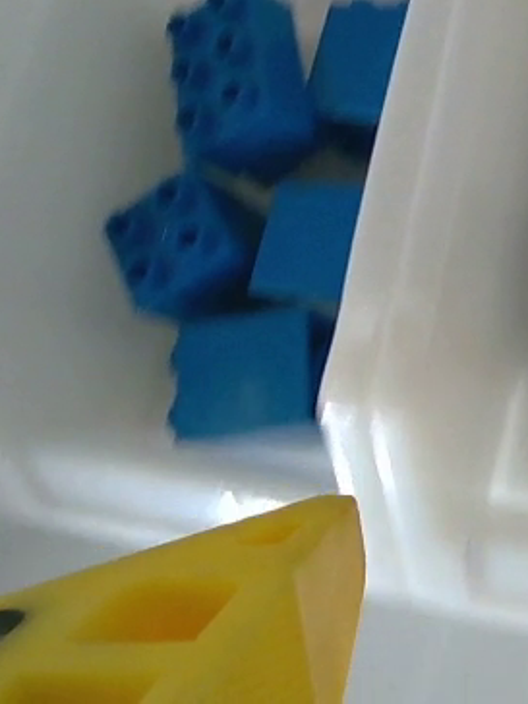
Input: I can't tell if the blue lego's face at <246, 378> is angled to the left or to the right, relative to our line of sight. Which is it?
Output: left
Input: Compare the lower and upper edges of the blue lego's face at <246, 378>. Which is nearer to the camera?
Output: lower
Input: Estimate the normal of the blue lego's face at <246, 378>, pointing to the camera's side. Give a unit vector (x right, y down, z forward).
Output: (-0.51, -0.16, -0.85)
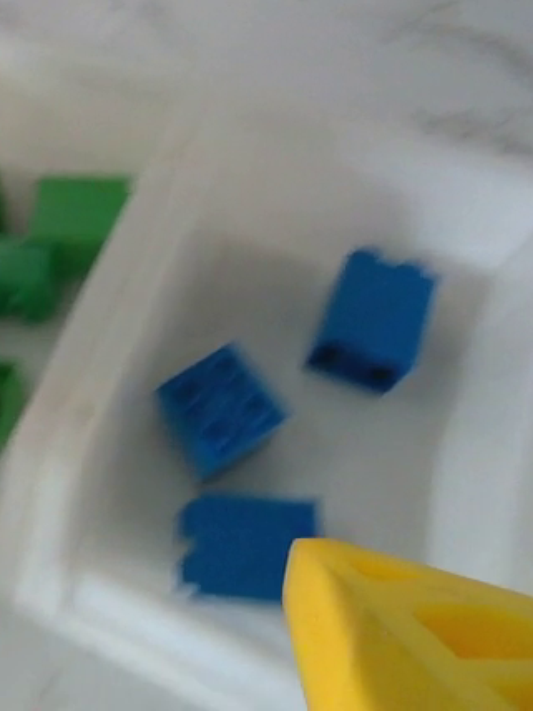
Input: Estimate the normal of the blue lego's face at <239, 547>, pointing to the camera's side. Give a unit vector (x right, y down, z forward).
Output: (0.14, -0.33, -0.93)
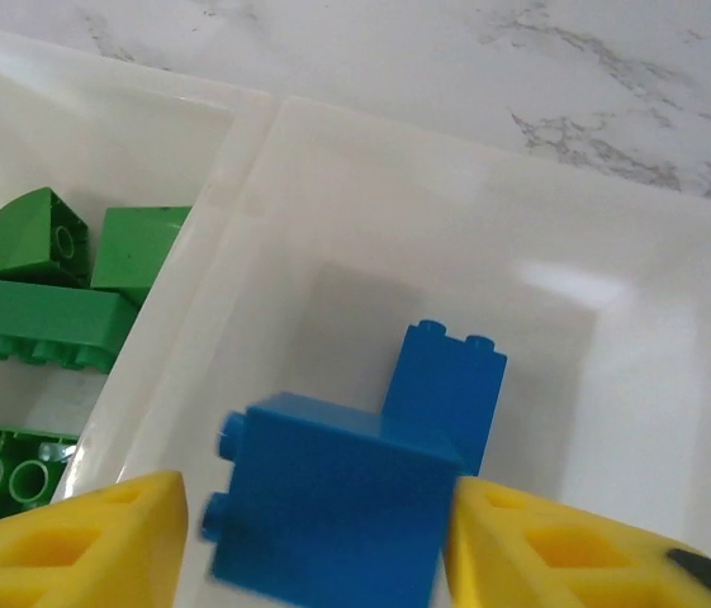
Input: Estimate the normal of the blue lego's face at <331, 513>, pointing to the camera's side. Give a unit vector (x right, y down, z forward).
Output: (-0.02, -0.06, -1.00)
